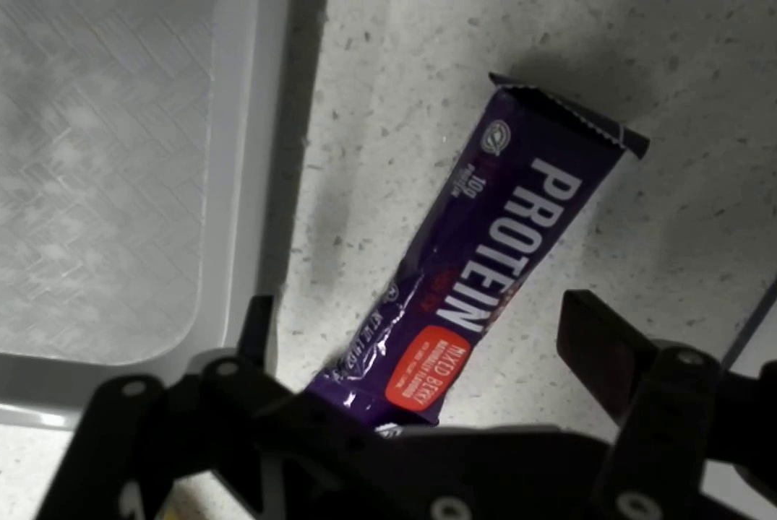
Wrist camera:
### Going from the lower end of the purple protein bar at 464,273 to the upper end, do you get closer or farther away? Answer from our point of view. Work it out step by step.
Ends: upper 580,103; lower 359,429
Axis, lower to upper (right, down, forward): (0.48, -0.80, -0.35)
Result: closer

